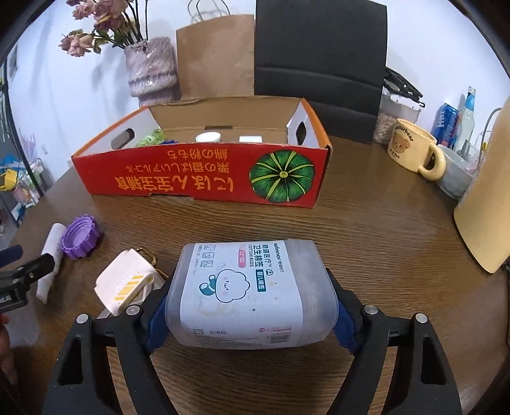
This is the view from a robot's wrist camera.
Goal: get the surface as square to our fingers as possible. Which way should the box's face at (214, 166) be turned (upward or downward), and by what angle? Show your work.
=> Normal (right, down, forward): (-0.11, 0.71, -0.70)
Fingers: (-0.01, -0.21, 0.98)
Result: Turn it 33 degrees upward.
